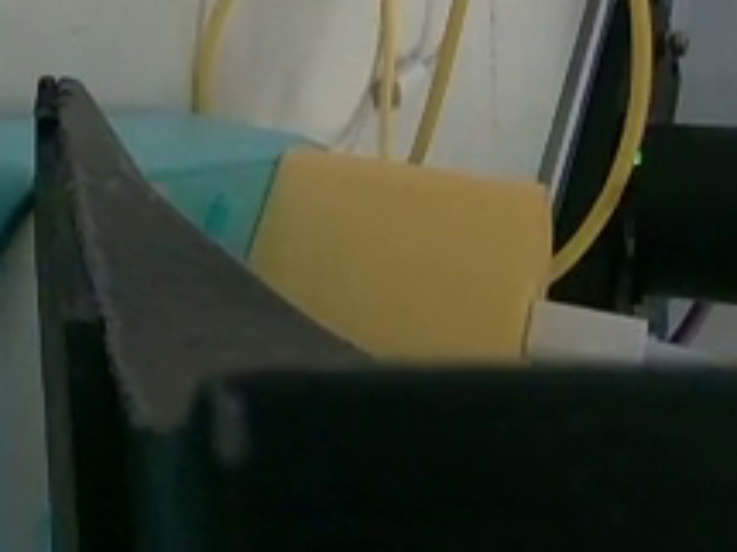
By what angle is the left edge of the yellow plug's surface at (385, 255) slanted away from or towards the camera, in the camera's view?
Away from the camera by 6 deg.
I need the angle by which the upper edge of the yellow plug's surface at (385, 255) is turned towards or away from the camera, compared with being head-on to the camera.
Away from the camera by 20 deg.
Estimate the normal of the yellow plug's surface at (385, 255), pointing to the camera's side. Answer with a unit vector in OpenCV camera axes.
(-0.10, -0.33, -0.94)
